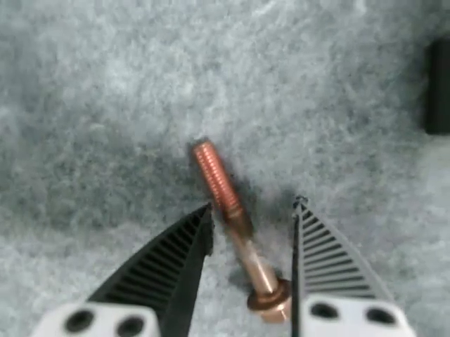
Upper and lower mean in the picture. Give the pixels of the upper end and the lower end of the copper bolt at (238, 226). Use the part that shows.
(201, 142) and (280, 322)
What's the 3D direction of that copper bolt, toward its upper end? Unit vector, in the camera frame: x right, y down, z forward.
[-0.40, -0.91, -0.11]
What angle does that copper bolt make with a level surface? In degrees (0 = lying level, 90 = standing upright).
0°
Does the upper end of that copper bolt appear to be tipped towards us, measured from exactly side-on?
Yes
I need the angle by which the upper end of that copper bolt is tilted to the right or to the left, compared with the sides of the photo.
Left by 24°
